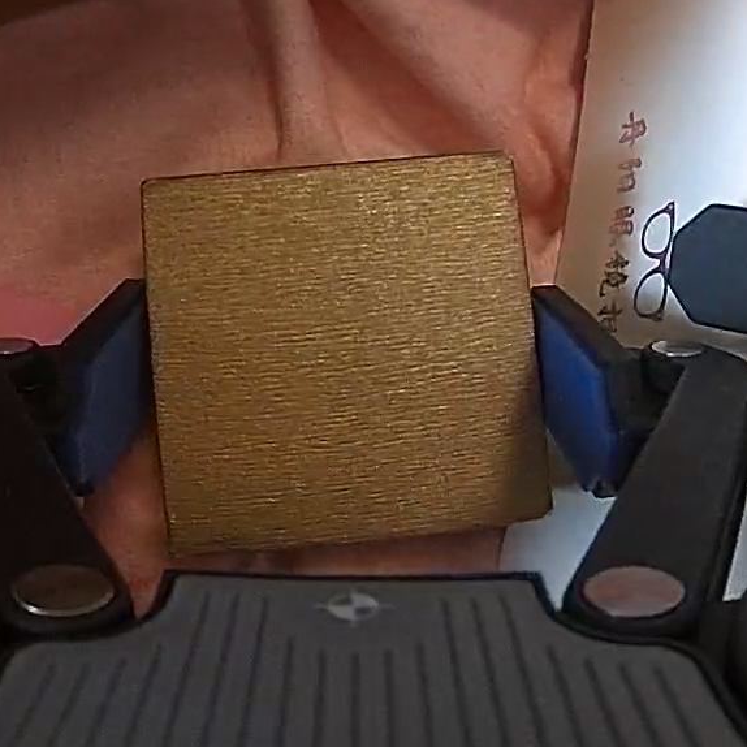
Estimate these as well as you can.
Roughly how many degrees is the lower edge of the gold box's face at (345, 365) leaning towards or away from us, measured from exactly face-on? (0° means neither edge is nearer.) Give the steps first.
Normal (right, down, forward): (0.08, -0.03, -1.00)
Result: 2° towards.
